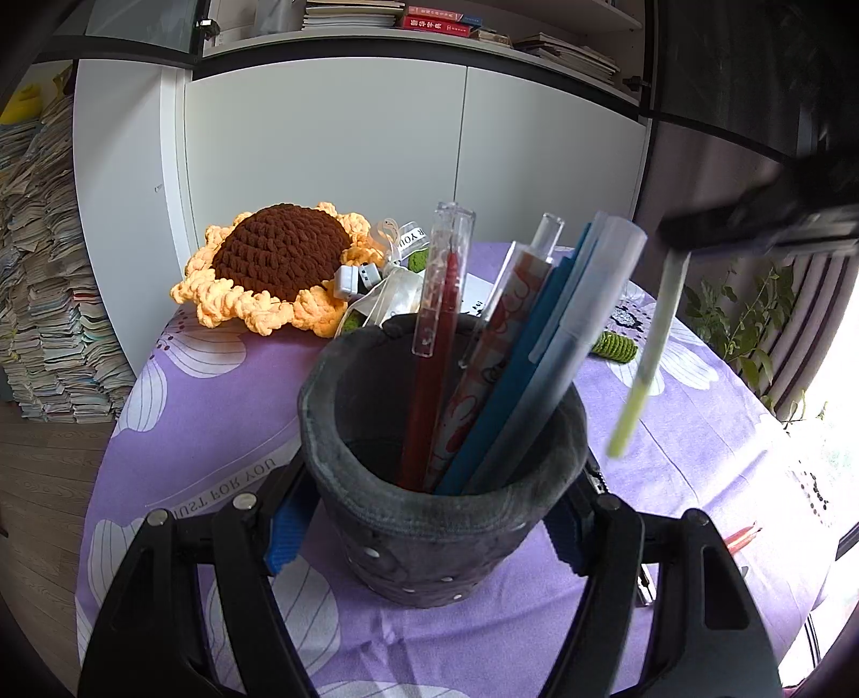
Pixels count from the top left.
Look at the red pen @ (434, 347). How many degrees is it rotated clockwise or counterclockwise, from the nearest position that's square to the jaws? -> Clockwise by 9°.
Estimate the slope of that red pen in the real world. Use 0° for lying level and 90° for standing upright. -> 52°.
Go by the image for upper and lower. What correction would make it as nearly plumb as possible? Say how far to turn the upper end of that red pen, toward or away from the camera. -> Turn it toward the camera by 37°.
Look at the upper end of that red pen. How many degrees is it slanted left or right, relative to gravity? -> Right by 4°.
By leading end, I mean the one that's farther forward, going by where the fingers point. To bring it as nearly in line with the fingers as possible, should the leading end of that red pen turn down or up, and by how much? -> Turn it down by 74°.
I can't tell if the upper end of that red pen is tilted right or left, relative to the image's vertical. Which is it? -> Right.
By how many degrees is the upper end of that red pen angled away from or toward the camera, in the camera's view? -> Away from the camera by 2°.
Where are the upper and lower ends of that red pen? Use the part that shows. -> (457, 204) and (410, 490)
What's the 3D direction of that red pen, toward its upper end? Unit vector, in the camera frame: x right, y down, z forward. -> (0.16, -0.99, 0.01)
